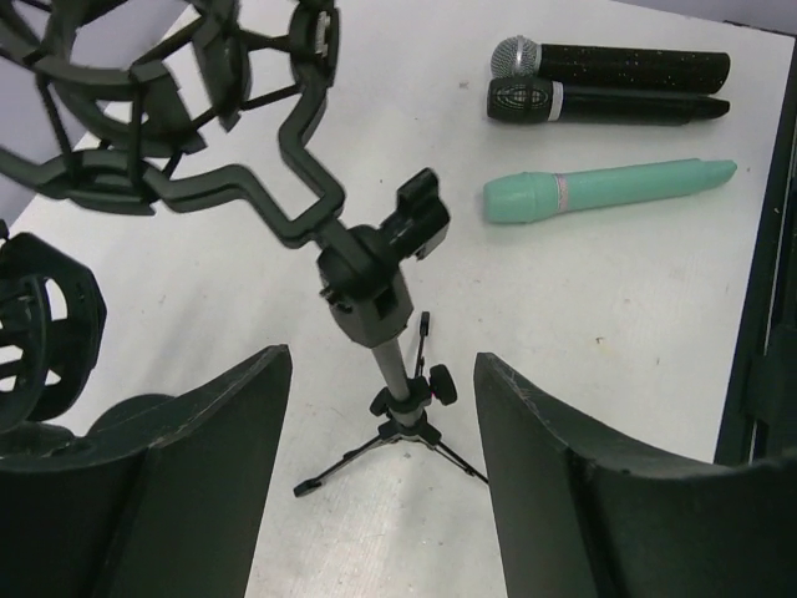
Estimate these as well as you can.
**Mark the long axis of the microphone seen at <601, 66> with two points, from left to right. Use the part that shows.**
<491, 56> and <726, 78>

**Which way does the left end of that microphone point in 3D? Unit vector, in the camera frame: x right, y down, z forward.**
[-0.99, -0.12, 0.06]

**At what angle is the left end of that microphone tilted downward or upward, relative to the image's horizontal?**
upward by 5°

